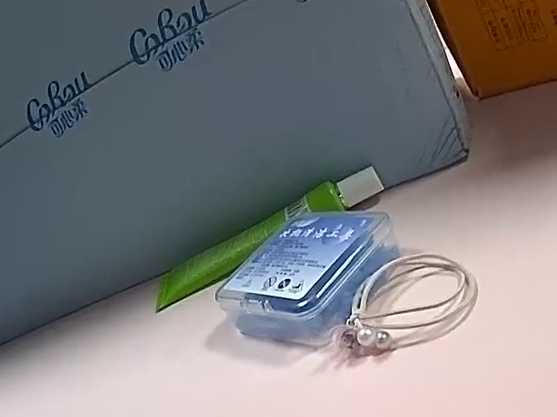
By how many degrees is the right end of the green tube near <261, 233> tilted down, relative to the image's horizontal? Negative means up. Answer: -31
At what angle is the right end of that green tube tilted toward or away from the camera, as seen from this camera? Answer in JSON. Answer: {"direction": "toward", "degrees": 15}
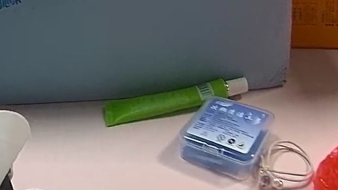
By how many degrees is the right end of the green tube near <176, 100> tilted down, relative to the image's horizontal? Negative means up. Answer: -15
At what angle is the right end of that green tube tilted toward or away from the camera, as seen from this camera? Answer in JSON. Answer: {"direction": "away", "degrees": 8}
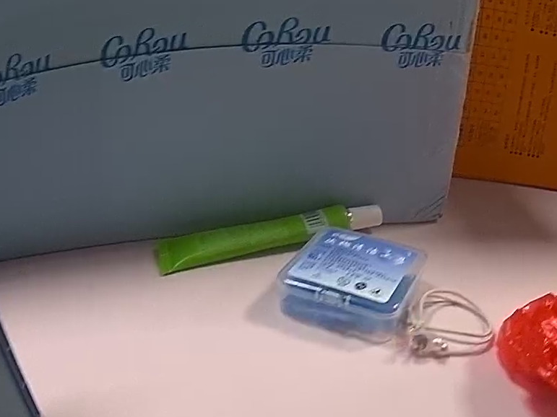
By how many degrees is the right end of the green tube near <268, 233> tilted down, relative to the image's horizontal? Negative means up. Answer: -13
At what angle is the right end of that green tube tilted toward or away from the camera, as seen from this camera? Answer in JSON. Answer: {"direction": "away", "degrees": 9}
